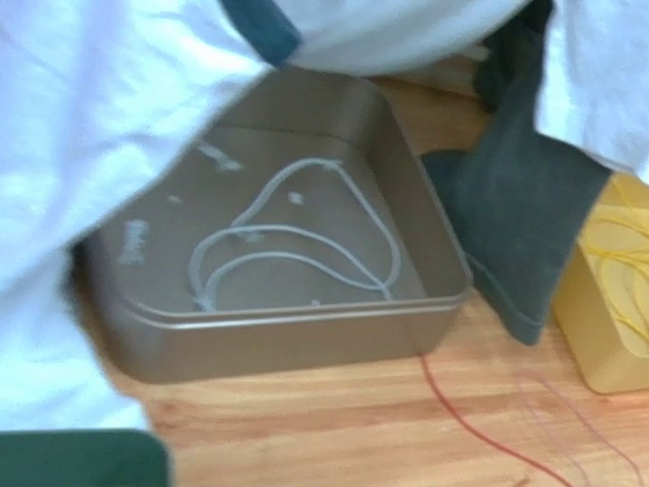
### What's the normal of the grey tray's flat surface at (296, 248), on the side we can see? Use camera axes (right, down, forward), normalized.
(0.24, -0.63, -0.74)

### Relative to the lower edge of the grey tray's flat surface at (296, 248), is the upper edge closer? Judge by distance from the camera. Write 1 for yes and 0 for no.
0

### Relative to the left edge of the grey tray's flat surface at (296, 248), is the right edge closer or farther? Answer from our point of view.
Farther.

